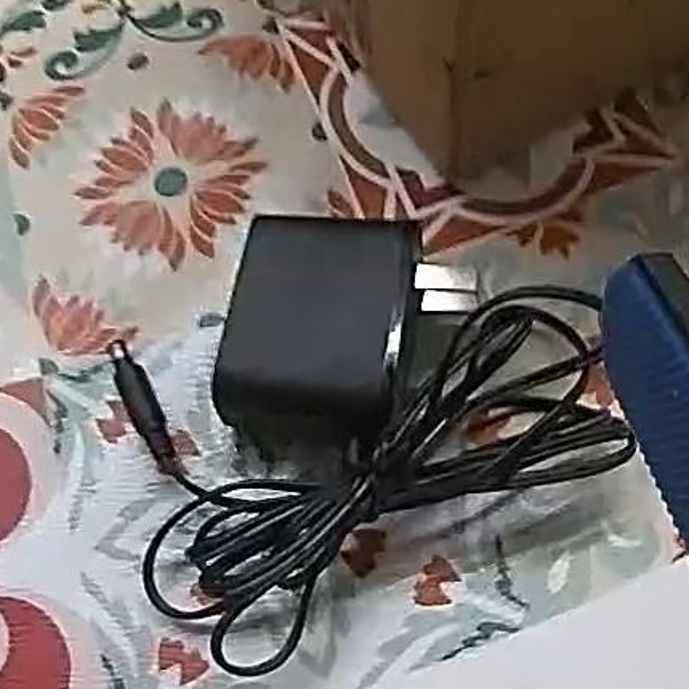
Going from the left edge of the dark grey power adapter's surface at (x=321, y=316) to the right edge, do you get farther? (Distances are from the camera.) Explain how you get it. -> Normal (right, down, forward): (-0.13, -0.45, -0.88)
Result: nope
